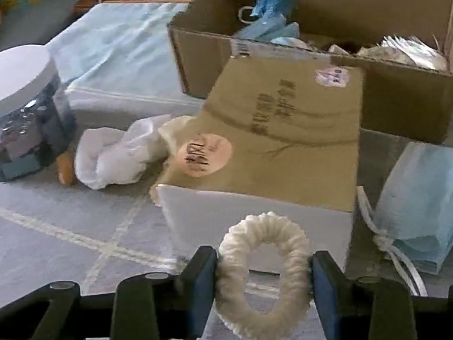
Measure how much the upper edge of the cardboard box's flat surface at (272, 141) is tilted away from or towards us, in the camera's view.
49 degrees away.
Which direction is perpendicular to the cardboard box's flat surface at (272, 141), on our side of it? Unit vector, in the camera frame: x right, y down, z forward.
(-0.09, -0.72, -0.69)
